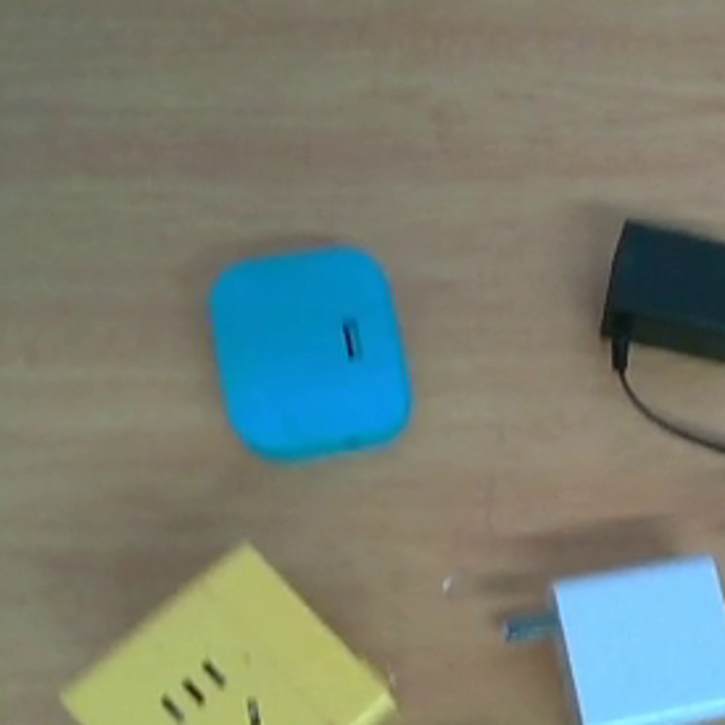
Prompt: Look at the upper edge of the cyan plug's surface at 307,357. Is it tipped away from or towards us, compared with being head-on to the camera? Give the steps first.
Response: Normal (right, down, forward): [-0.02, -0.41, -0.91]
Result: Away from us.

